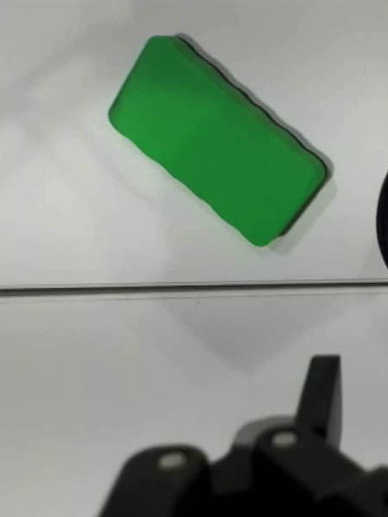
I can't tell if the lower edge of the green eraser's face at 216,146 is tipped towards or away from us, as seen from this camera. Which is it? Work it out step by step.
Normal (right, down, forward): (-0.40, 0.29, -0.87)
Result: Away from us

